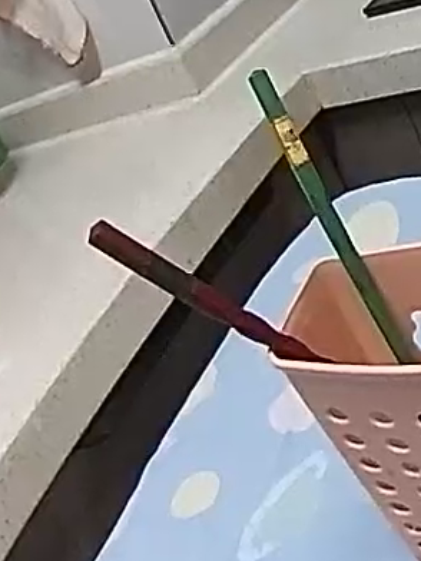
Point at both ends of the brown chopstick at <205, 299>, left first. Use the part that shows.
<91, 229> and <321, 365>
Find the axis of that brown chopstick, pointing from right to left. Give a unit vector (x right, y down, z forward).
[-0.82, -0.47, -0.34]
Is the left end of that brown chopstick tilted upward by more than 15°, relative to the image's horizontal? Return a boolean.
True
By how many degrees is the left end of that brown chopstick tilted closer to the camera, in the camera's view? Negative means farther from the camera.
21
